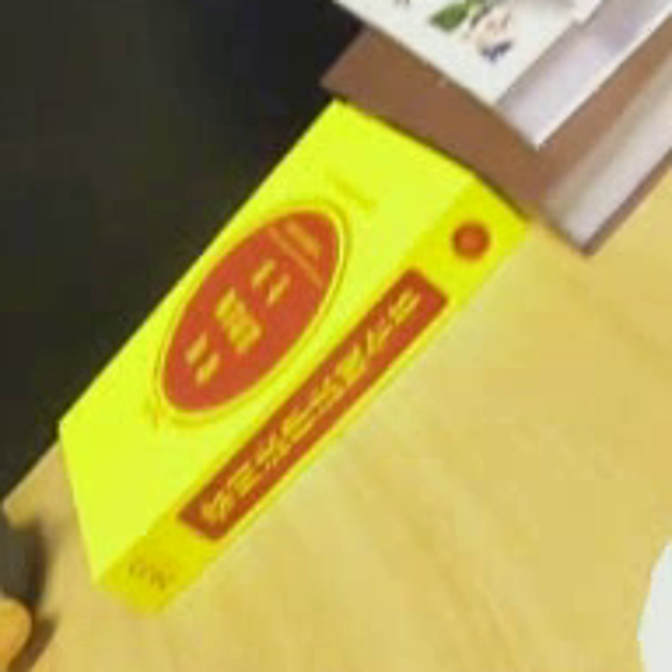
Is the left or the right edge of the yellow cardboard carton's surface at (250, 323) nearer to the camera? right
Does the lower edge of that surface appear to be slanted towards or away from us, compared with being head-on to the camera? towards
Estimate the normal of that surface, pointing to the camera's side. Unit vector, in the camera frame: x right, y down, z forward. [-0.68, -0.54, -0.49]
